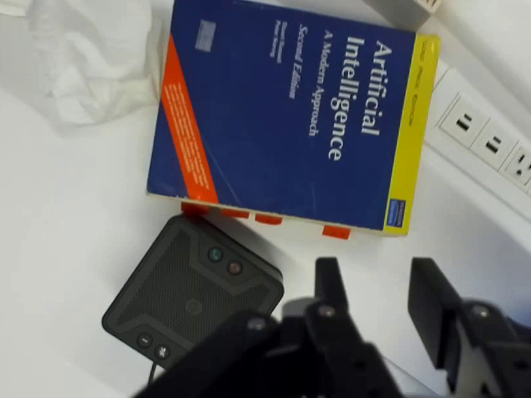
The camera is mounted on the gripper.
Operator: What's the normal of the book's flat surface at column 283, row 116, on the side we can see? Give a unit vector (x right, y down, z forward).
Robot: (0.03, -0.04, -1.00)
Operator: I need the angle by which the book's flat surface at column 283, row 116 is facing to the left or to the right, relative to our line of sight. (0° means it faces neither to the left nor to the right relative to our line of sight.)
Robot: right by 4 degrees
